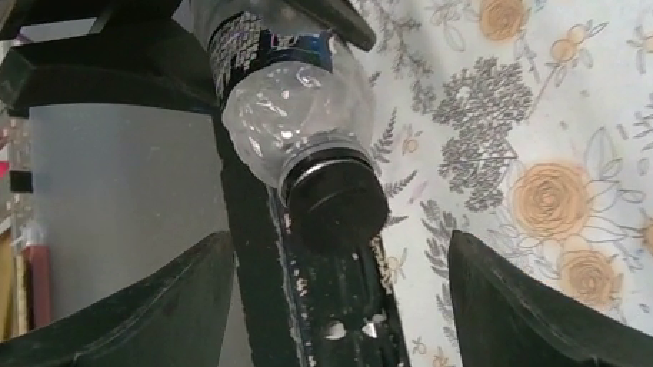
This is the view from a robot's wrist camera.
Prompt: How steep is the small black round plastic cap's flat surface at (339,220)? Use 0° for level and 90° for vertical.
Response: 66°

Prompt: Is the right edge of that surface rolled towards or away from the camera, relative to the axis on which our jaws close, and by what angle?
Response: away from the camera by 13°

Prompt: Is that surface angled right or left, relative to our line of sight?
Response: right

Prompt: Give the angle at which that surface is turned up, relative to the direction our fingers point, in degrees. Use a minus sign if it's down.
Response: 13

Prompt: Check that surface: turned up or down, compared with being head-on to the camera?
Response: down

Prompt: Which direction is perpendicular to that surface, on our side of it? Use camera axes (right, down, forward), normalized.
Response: x=0.19, y=0.60, z=-0.77

